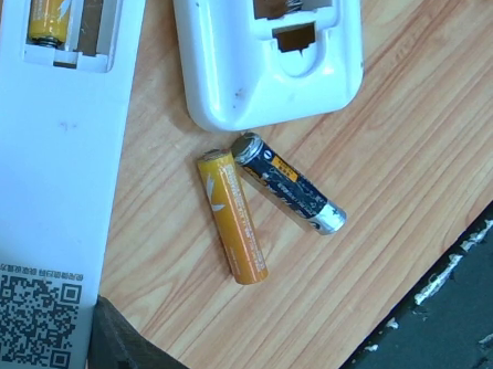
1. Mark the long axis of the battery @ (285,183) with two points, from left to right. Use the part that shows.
(235,141) and (339,229)
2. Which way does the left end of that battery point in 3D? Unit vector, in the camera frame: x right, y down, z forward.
x=-0.66, y=-0.59, z=-0.47
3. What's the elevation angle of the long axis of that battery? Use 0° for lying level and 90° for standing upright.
2°
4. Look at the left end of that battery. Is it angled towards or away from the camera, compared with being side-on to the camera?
towards
